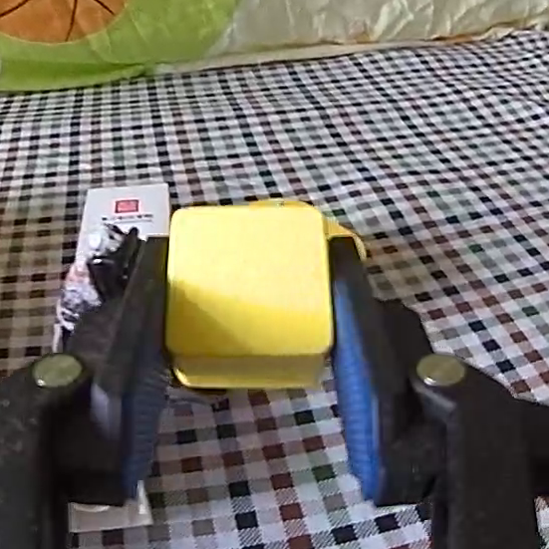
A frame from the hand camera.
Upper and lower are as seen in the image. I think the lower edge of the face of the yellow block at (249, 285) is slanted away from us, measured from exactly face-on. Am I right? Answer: No.
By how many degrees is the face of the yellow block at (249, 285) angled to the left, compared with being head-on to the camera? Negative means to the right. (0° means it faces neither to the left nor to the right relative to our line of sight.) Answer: 2
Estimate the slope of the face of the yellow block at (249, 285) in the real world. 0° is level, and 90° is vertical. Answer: 32°.
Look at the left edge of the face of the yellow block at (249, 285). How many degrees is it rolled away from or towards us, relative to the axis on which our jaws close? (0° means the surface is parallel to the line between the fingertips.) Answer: Away from us by 3°.
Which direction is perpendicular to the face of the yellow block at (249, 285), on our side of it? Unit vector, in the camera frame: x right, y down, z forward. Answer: x=0.01, y=-0.30, z=-0.95
